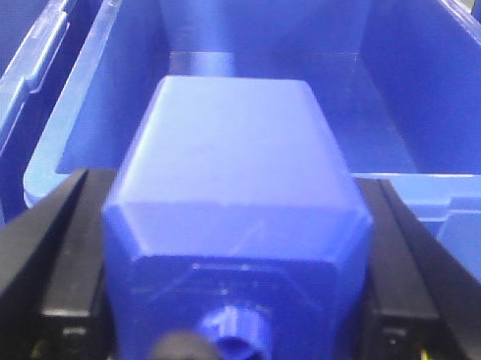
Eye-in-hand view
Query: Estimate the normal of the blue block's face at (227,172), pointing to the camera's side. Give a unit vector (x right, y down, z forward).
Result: (0.03, -0.79, -0.61)
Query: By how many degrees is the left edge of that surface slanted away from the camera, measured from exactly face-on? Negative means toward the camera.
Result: -1
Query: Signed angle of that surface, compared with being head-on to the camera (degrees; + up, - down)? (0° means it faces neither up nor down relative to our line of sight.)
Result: 53
